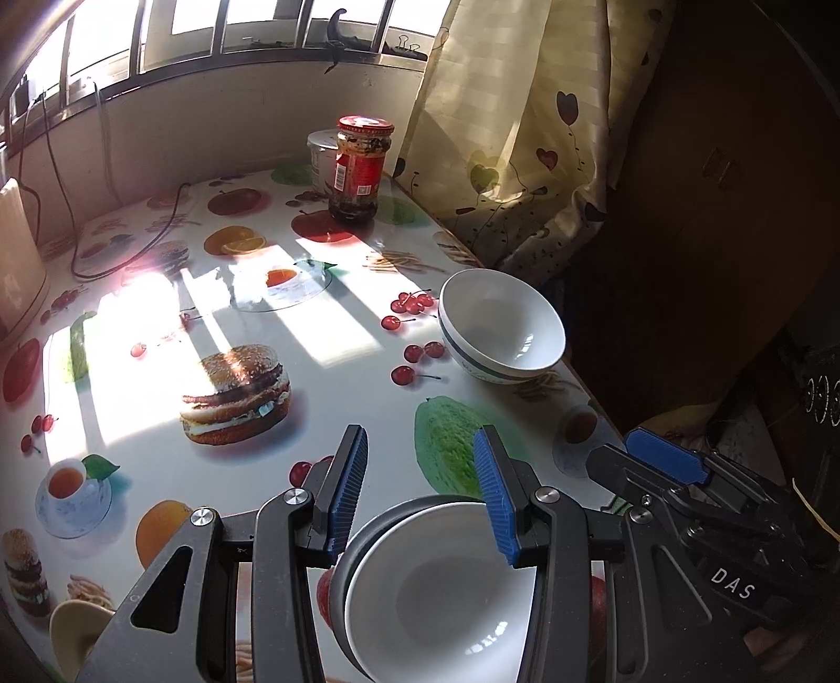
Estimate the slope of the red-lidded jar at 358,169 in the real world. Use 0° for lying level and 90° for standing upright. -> 89°
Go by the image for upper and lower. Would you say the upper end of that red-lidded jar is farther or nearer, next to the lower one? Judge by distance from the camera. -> nearer
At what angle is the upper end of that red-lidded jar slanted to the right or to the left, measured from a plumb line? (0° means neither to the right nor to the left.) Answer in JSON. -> {"direction": "left", "degrees": 1}
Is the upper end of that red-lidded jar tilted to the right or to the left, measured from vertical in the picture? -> right
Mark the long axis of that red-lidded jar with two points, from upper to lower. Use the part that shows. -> 367,116 and 351,223
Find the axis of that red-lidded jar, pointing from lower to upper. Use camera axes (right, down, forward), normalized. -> [0.22, -0.64, -0.74]
